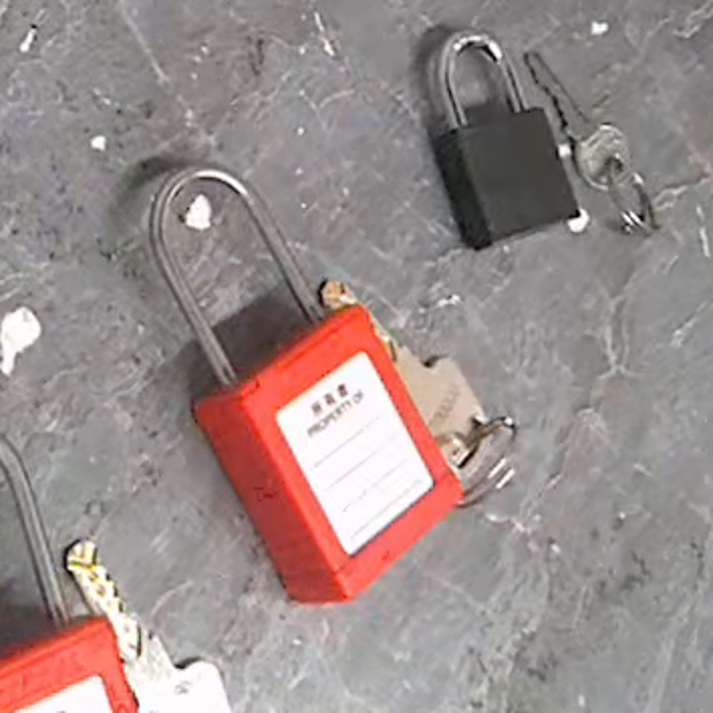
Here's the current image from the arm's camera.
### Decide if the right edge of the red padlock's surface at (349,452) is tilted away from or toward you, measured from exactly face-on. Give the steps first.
Normal (right, down, forward): (0.57, -0.18, -0.80)
Result: Away from me

